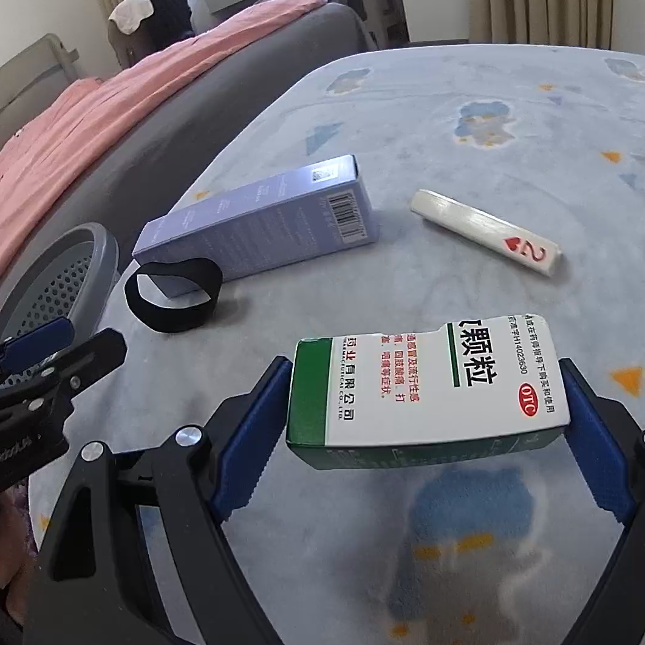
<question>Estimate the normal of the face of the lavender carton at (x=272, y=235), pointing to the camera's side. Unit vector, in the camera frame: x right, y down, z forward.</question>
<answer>(0.03, 0.77, -0.64)</answer>
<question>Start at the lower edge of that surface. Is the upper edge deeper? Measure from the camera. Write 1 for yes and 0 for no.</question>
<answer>0</answer>
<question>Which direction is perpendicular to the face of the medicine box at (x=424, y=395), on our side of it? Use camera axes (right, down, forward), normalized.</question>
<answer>(-0.26, -0.53, -0.80)</answer>
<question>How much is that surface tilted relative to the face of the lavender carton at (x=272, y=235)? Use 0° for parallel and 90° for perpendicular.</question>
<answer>85 deg.</answer>
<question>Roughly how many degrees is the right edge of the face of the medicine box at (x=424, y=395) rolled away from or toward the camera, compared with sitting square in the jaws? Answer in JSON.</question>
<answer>{"direction": "toward", "degrees": 3}</answer>
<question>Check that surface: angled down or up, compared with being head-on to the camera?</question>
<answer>Up.</answer>
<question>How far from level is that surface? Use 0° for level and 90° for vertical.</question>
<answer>5 deg.</answer>
